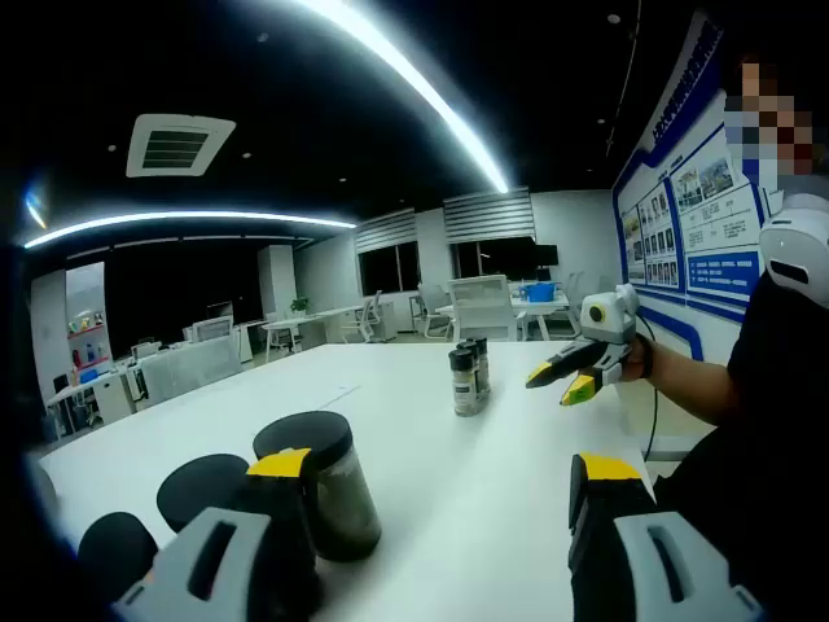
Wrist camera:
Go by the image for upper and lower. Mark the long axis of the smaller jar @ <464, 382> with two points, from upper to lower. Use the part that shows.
<460, 348> and <467, 416>
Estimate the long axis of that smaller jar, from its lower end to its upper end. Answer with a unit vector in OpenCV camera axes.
[-0.13, -0.99, 0.00]
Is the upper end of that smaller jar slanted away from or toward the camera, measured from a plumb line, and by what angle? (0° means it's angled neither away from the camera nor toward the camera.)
4 degrees away
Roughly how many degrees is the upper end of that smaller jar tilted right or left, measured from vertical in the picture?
6 degrees left
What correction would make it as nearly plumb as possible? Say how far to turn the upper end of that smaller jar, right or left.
turn it 2 degrees right
